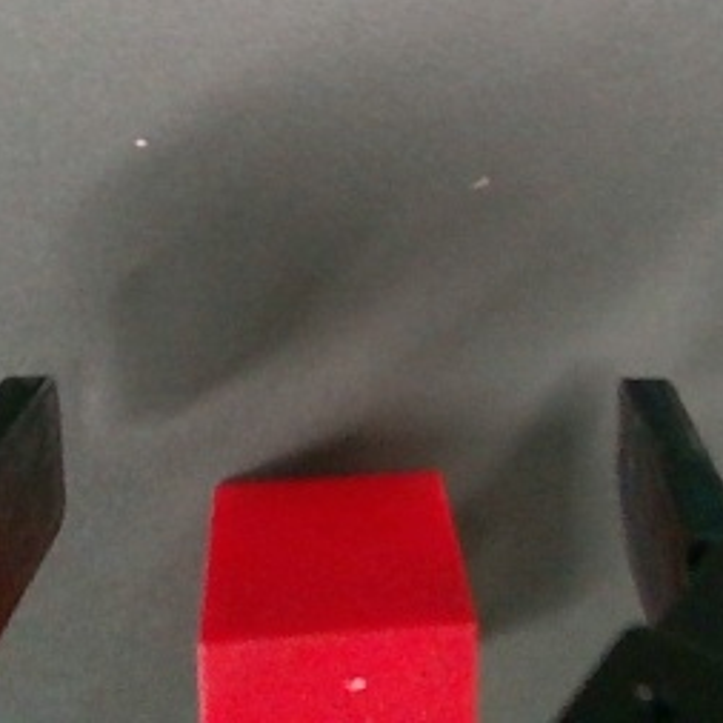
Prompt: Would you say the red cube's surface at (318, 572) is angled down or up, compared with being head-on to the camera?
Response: up

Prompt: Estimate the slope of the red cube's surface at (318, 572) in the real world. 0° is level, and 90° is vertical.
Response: 88 deg

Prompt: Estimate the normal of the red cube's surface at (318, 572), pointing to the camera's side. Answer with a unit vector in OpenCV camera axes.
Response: [-0.04, -0.91, -0.40]

